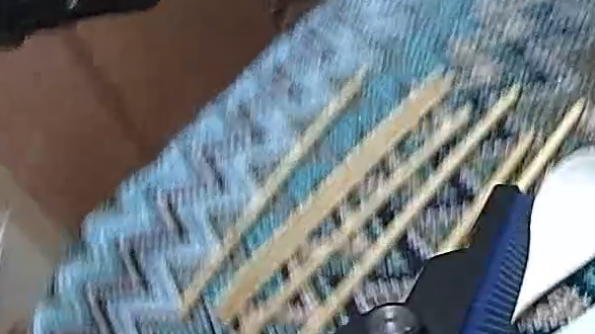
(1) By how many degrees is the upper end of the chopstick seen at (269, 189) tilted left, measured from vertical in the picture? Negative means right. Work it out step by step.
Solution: Ends: upper (368, 68); lower (179, 313)
Result: -38
